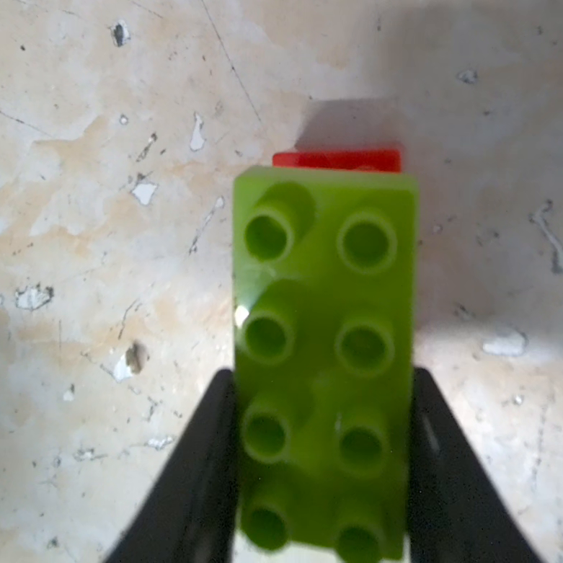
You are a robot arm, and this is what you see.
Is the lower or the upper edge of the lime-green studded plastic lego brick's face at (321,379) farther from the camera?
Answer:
the lower edge
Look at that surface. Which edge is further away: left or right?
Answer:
the left edge
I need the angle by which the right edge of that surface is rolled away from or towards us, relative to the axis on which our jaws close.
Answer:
9 degrees towards us
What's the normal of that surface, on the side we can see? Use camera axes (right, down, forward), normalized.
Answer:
[-0.22, 0.33, -0.92]
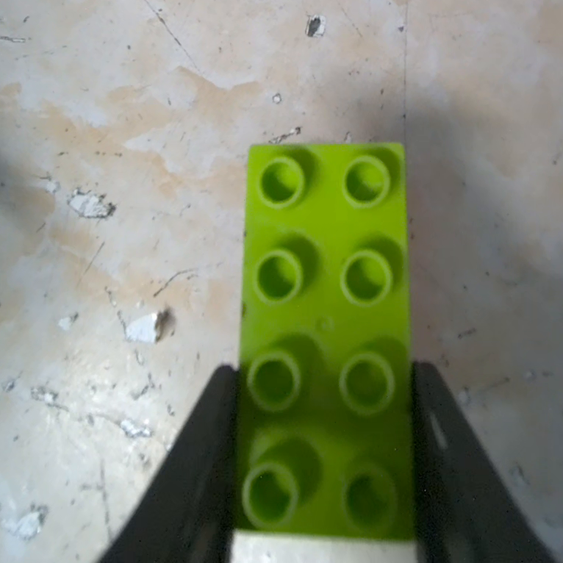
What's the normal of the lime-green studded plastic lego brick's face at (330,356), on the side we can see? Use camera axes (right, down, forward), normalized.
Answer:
[-0.12, 0.06, -0.99]
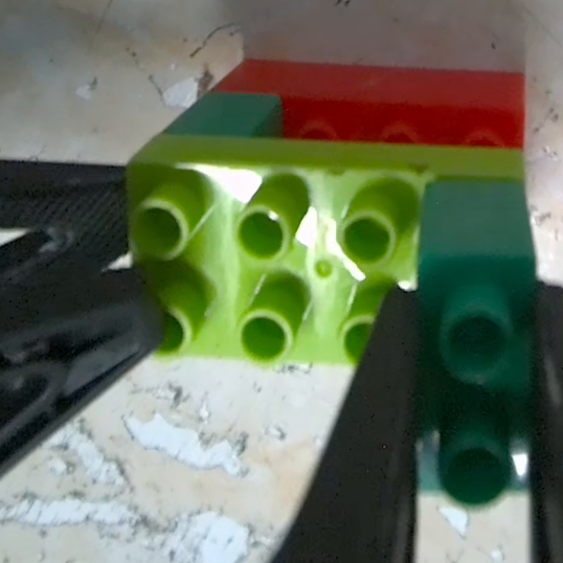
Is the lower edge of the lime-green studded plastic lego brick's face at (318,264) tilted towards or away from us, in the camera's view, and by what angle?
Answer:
30 degrees away from us
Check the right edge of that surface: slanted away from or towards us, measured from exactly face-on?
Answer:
towards us
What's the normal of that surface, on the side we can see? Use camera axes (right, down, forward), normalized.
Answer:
[-0.26, 0.50, -0.83]
